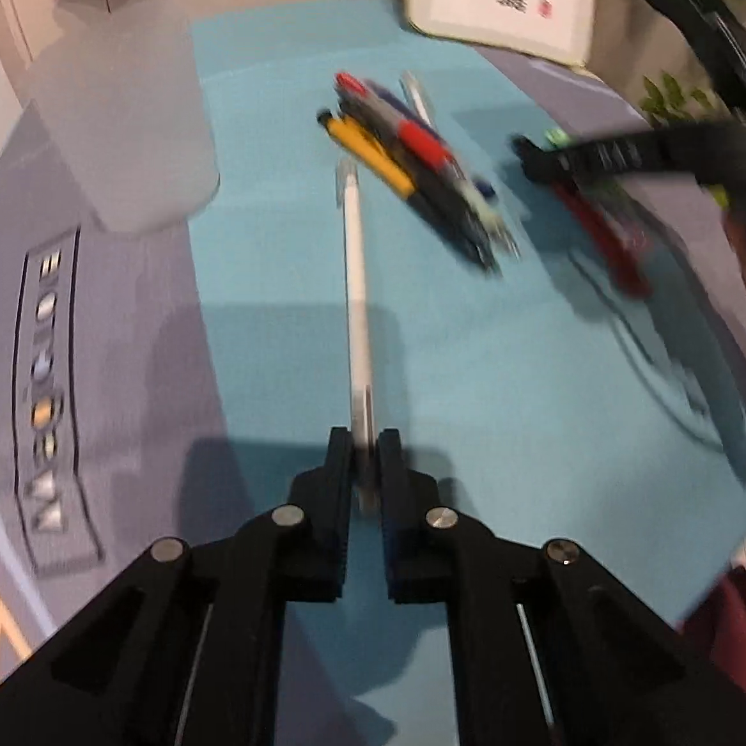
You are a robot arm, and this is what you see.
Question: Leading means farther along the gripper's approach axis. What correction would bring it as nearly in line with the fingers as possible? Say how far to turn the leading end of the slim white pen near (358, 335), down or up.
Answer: turn it 49° down

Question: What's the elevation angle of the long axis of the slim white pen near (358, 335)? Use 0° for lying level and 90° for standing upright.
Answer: 1°

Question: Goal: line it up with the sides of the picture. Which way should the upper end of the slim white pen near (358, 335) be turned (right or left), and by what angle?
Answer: turn it 3° right

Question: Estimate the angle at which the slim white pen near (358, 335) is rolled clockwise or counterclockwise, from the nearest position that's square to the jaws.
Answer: 4° counterclockwise

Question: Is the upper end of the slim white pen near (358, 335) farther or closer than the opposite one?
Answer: farther

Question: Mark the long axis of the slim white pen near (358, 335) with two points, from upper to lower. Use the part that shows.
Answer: (350, 157) and (368, 512)

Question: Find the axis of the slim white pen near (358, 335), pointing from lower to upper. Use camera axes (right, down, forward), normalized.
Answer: [-0.06, -0.93, 0.36]

